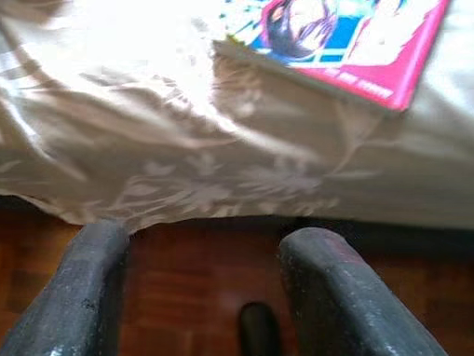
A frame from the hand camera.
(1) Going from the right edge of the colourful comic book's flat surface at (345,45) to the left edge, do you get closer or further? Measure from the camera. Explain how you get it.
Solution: Normal (right, down, forward): [0.13, -0.25, -0.96]
Result: closer
